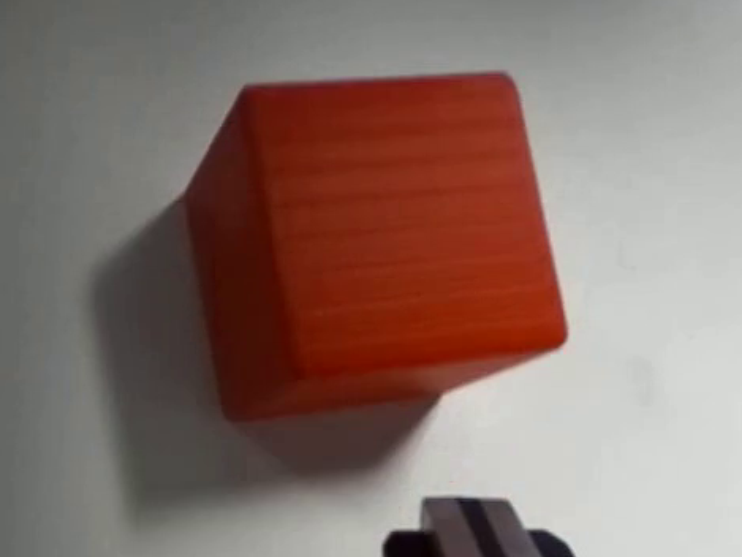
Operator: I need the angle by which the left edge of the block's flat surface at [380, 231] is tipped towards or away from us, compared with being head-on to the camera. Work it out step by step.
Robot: Normal (right, down, forward): (0.34, -0.26, -0.91)
Result: Towards us by 21 deg
